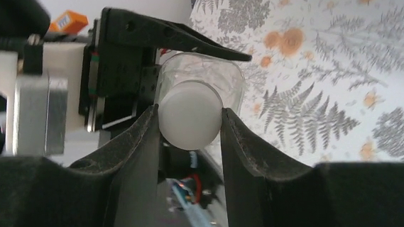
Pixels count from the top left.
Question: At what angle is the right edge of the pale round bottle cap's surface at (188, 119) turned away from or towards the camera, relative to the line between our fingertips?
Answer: Towards by 2 deg.

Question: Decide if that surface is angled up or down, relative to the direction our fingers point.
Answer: Up.

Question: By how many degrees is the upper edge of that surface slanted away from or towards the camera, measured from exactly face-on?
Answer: Towards by 19 deg.

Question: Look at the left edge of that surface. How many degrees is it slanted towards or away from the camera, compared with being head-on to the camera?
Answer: Away by 3 deg.

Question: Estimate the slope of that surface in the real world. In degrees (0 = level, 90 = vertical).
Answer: 60 deg.

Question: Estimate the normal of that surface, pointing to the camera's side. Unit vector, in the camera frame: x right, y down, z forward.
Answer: (-0.01, 0.30, -0.95)

